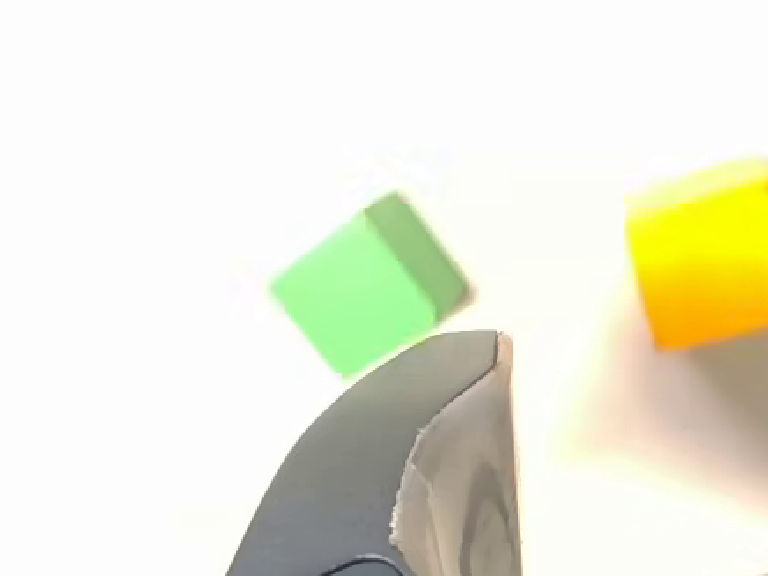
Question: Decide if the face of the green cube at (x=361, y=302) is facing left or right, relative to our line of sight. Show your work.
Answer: Normal (right, down, forward): (-0.28, 0.28, -0.92)
Result: left

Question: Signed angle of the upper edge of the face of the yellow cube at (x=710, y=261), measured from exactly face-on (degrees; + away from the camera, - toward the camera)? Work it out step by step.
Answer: Normal (right, down, forward): (-0.31, 0.31, -0.90)
Result: -16

